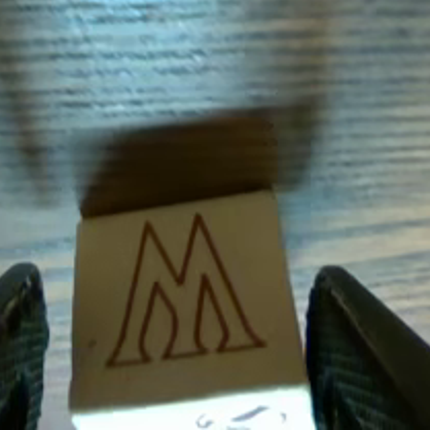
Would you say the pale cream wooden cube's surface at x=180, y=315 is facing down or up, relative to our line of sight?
up

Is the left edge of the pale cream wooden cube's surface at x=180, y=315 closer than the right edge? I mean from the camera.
no

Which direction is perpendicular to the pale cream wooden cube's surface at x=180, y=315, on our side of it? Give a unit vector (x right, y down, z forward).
[-0.11, -0.45, -0.89]

